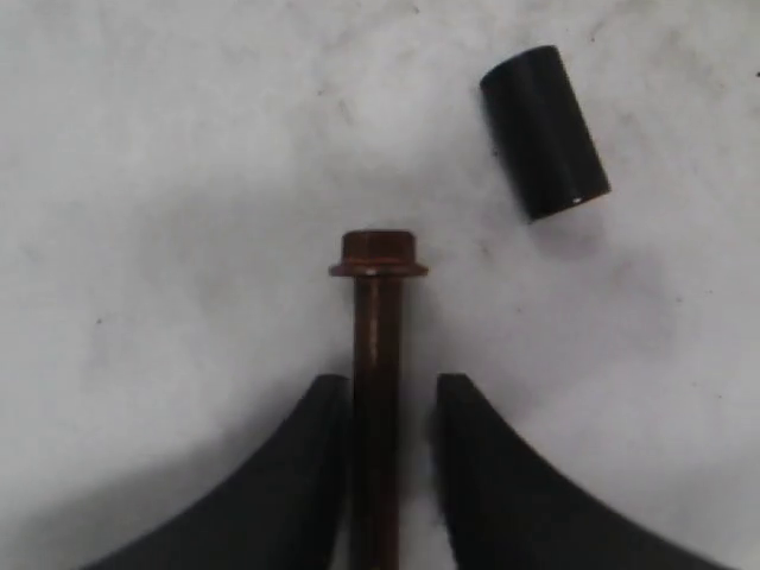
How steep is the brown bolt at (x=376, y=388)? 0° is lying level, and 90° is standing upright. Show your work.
Ends: upper (x=378, y=230); lower (x=375, y=569)
Axis, lower to upper (right, down, forward): (0.01, -1.00, -0.05)
Up: (0.15, -0.04, -0.99)
Result: 5°

